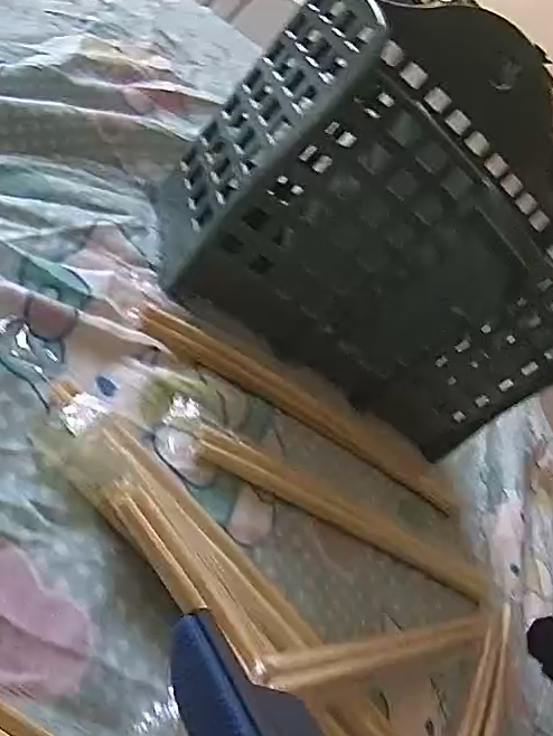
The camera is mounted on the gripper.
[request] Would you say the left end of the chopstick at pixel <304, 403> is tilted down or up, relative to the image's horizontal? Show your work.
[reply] Ends: left <139, 316>; right <461, 500>
Result: Up.
